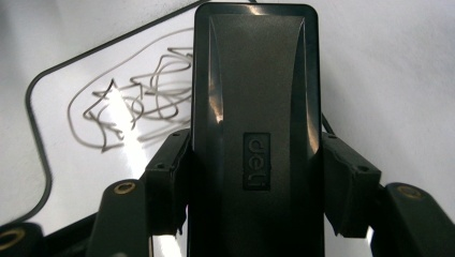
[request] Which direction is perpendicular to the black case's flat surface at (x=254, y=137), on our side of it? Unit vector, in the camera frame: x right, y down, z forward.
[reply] x=-0.01, y=-0.05, z=-1.00
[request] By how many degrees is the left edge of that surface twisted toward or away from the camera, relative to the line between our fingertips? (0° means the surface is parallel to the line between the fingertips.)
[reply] away by 1°
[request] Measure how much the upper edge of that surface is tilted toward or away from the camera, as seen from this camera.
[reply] away by 1°
